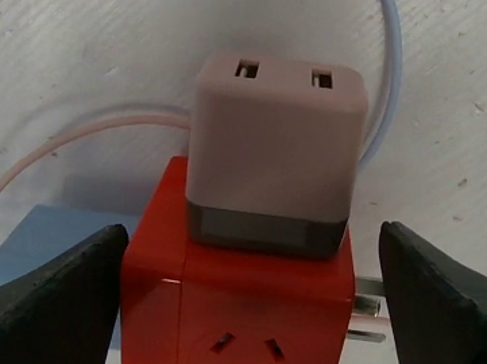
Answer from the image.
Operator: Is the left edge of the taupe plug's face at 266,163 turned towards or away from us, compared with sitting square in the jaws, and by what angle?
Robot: 2° away
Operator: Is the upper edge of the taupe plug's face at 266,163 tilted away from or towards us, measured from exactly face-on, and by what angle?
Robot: 23° towards
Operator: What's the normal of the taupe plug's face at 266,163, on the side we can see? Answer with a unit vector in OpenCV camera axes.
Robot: [-0.10, 0.42, -0.90]
